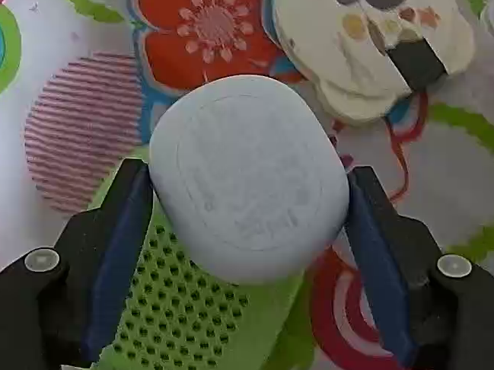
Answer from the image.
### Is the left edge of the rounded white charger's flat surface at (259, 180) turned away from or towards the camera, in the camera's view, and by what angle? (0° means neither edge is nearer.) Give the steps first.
Normal (right, down, forward): (-0.03, -0.18, -0.98)
Result: 1° away

